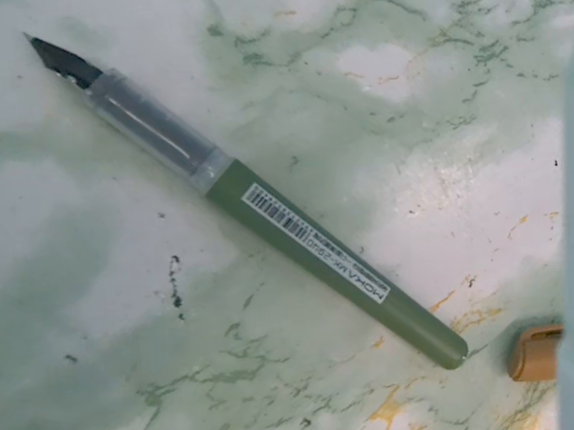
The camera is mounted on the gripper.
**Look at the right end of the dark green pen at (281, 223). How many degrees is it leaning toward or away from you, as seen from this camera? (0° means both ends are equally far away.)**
Away by 1 degree.

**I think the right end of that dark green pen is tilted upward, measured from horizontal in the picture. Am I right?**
No.

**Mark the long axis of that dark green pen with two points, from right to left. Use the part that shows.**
(465, 362) and (32, 34)

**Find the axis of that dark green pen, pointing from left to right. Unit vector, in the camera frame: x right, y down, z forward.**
(0.79, 0.61, 0.02)

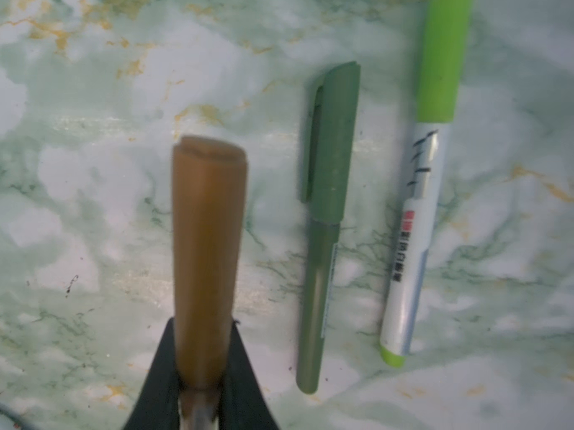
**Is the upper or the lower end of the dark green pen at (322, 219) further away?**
Lower.

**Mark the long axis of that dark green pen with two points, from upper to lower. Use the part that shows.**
(336, 62) and (307, 393)

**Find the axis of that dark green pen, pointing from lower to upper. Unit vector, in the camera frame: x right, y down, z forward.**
(0.08, -0.94, -0.32)

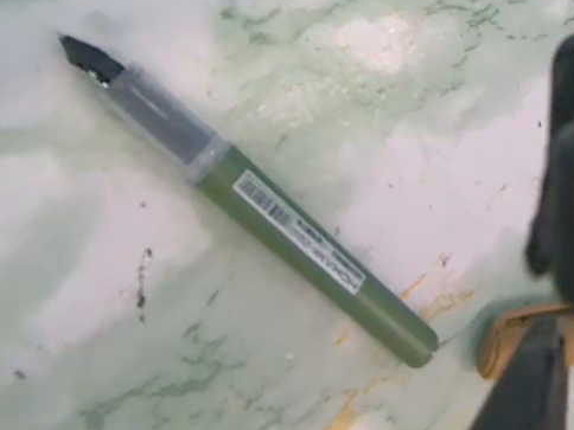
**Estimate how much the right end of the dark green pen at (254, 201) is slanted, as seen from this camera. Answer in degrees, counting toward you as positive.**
-11

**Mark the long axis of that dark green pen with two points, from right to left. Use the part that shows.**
(430, 357) and (65, 33)

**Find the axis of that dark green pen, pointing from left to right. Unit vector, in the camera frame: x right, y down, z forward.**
(0.73, 0.65, 0.21)

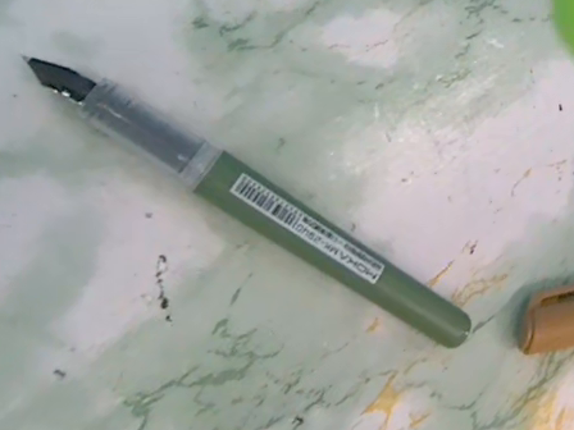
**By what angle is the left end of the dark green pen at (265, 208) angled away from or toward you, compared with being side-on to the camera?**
Toward by 3 degrees.

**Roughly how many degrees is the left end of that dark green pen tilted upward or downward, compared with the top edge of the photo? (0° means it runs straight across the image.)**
Up by 33 degrees.

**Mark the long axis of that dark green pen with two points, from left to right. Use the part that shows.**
(30, 56) and (466, 338)

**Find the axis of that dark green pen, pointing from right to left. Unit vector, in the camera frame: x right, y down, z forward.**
(-0.83, -0.56, -0.07)

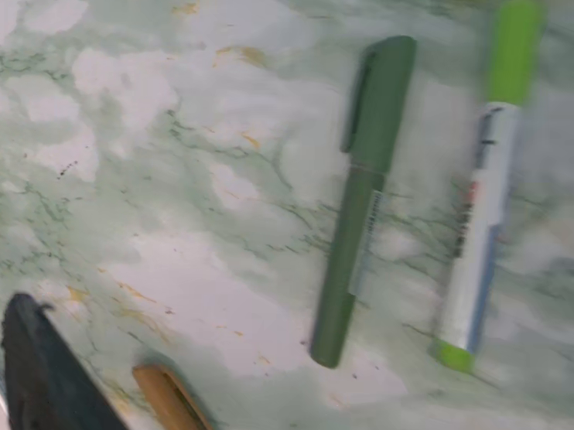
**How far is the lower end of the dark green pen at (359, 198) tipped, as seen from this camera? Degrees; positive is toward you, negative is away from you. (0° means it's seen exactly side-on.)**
7

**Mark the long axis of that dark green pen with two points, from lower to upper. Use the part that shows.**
(325, 366) and (392, 34)

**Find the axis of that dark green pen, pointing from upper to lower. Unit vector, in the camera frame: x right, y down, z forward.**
(-0.27, 0.96, -0.06)

